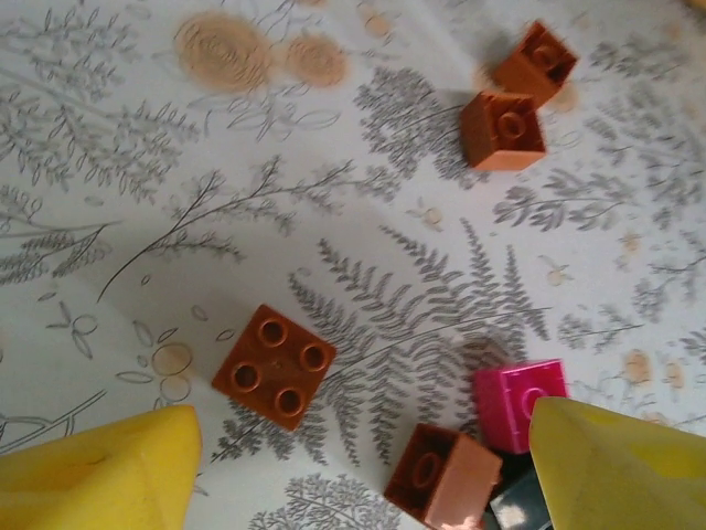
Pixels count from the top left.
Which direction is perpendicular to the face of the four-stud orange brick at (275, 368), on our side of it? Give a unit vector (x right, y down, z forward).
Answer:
x=0.33, y=-0.23, z=-0.92
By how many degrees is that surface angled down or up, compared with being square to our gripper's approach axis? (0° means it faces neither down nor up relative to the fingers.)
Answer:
40° up
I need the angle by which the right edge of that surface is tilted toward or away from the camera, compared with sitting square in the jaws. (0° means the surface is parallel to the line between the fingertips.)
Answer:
21° away
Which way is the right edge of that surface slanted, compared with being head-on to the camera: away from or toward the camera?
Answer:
away
